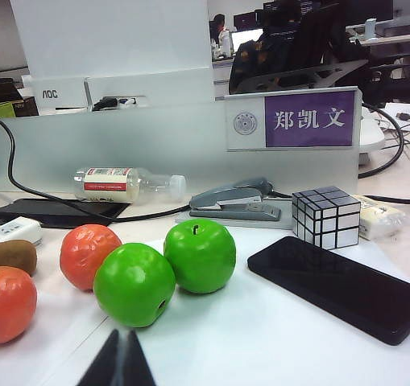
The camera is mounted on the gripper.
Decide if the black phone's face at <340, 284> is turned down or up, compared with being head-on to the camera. Up.
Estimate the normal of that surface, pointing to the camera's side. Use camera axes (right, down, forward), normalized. x=-0.10, y=-0.91, z=-0.40
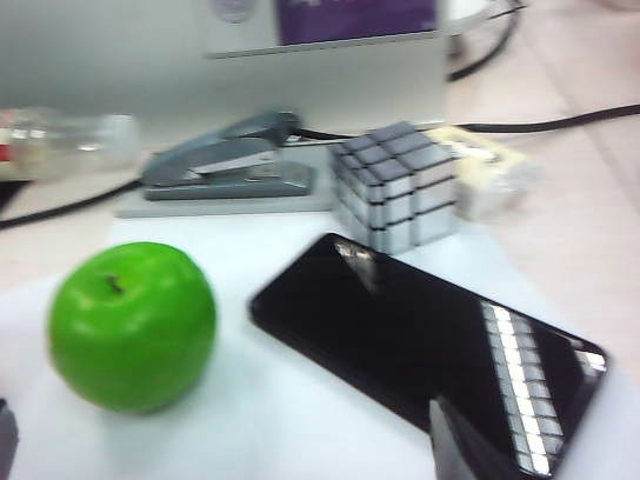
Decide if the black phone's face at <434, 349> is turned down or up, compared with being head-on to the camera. Up.
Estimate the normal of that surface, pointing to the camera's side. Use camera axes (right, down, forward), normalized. x=-0.11, y=-0.74, z=-0.66
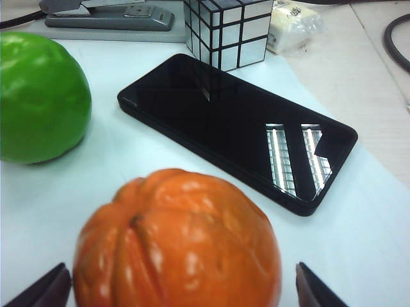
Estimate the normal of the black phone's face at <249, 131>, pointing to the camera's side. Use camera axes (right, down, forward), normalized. x=-0.02, y=-0.62, z=-0.79
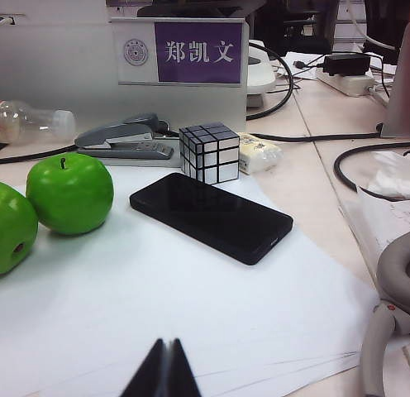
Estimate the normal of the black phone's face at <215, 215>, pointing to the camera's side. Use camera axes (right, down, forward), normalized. x=-0.03, y=-0.85, z=-0.53
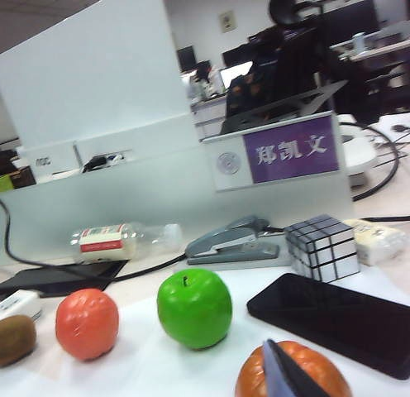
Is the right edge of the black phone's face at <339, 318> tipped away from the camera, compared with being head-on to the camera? No.
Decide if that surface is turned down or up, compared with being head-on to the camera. Up.
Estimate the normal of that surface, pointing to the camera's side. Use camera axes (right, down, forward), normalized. x=-0.27, y=-0.91, z=-0.31
